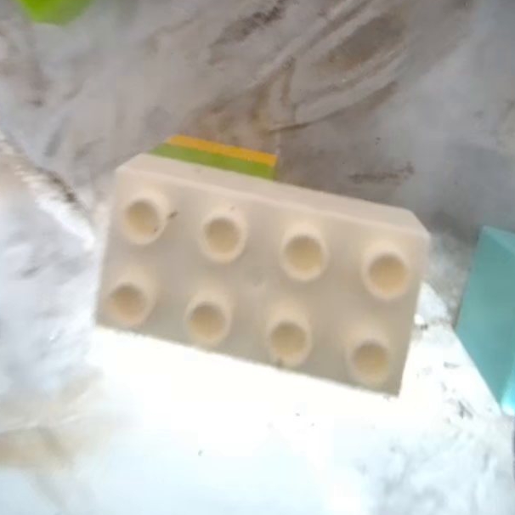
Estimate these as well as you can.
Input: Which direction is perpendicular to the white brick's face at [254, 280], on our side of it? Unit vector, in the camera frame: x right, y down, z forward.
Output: [-0.04, 0.28, -0.96]
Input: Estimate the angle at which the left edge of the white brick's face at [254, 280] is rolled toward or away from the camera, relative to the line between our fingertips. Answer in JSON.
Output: {"direction": "away", "degrees": 3}
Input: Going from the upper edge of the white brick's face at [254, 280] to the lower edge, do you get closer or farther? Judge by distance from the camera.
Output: Farther.
